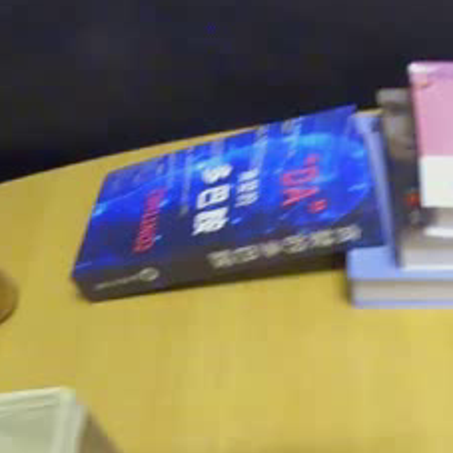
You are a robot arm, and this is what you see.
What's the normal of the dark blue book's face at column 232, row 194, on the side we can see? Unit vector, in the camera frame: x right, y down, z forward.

x=-0.40, y=-0.72, z=-0.57

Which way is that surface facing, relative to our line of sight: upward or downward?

up

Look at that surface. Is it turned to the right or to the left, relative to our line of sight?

left

